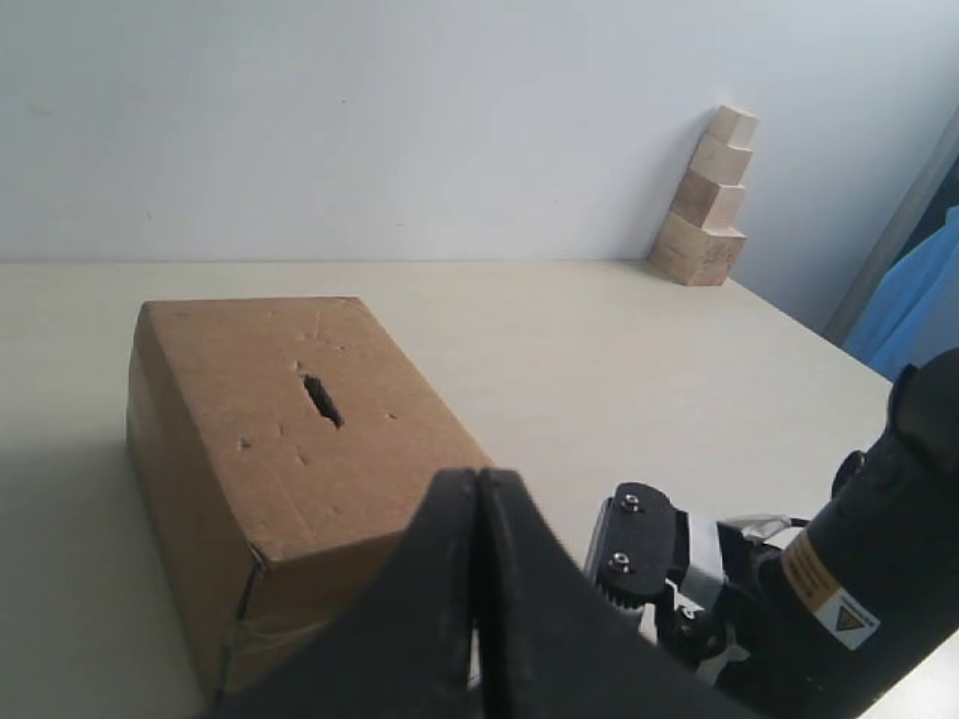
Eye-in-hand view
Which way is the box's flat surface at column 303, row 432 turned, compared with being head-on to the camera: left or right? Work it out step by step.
Normal (right, down, forward): x=0.30, y=-0.82, z=-0.49
Result: Right.
